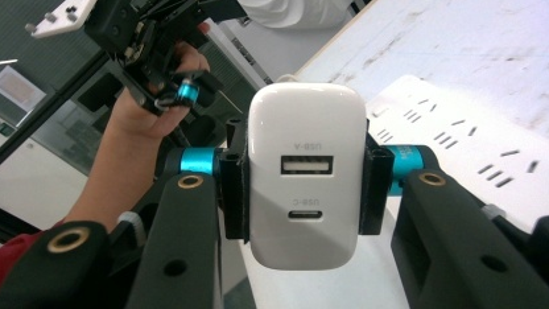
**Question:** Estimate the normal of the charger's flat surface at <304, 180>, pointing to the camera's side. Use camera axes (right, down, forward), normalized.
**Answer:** [-0.03, 0.18, -0.98]

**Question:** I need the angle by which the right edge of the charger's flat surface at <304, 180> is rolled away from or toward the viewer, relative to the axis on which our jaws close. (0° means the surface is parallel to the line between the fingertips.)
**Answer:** 2° toward.

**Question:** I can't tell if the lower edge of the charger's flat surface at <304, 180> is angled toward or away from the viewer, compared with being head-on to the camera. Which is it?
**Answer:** Away.

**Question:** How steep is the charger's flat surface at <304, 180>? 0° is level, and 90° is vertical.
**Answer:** 71°.

